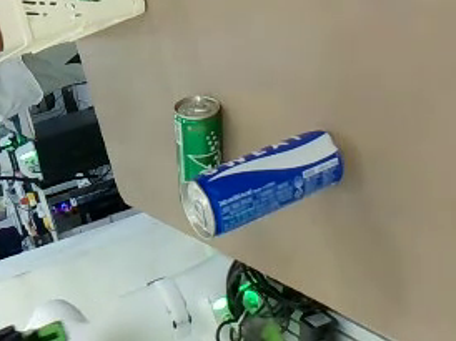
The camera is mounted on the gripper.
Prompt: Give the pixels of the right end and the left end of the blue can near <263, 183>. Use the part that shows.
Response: <338, 148> and <188, 216>

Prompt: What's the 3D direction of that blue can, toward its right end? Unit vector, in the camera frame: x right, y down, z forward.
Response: (0.84, -0.36, 0.41)

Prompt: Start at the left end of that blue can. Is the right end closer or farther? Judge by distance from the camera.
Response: Farther.

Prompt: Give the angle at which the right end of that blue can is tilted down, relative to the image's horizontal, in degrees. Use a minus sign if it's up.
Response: -24

